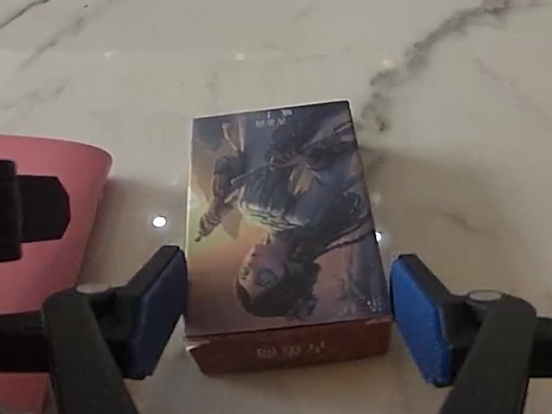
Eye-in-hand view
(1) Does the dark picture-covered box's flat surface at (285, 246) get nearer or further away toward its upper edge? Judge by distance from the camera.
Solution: further away
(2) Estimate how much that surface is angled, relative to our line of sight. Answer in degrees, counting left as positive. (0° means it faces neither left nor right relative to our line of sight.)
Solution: 7
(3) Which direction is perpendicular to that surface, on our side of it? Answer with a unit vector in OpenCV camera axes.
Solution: x=-0.12, y=-0.58, z=-0.81
